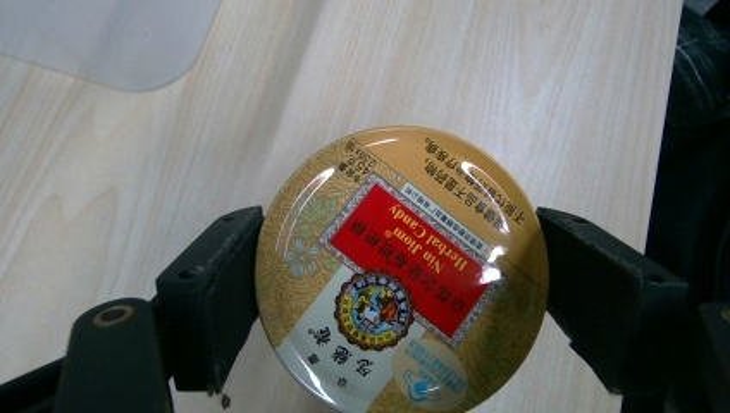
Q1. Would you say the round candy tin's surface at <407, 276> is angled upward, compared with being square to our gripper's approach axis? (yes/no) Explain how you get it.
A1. Normal (right, down, forward): x=0.04, y=-0.07, z=-1.00
Fingers: x=0.00, y=-0.30, z=0.95
Result: yes

